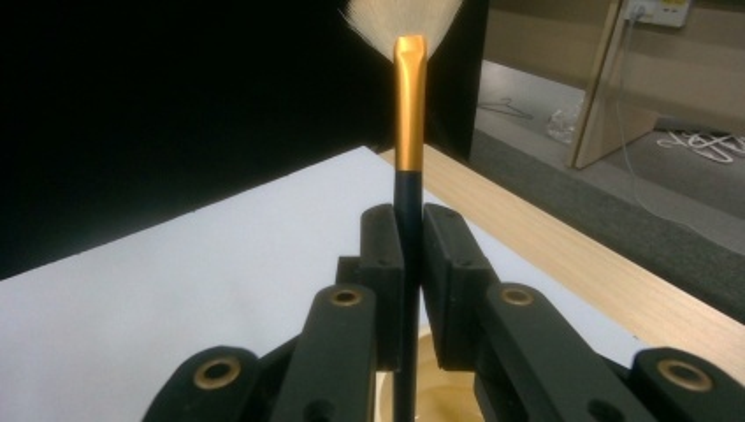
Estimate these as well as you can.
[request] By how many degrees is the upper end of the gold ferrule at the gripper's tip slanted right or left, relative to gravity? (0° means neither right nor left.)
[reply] 0°
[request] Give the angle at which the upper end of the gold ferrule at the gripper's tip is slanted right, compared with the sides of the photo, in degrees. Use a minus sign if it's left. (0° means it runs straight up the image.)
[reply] 0
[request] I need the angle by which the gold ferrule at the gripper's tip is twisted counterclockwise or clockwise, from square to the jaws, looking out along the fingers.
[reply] counterclockwise by 1°
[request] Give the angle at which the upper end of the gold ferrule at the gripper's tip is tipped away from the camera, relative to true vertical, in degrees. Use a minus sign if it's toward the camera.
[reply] 33
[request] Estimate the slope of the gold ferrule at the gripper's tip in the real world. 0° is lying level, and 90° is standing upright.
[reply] 57°
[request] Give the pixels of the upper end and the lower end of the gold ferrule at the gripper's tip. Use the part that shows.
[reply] x=410, y=35 and x=411, y=169
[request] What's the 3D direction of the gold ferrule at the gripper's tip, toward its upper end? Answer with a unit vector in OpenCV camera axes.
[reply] [-0.01, -1.00, -0.10]
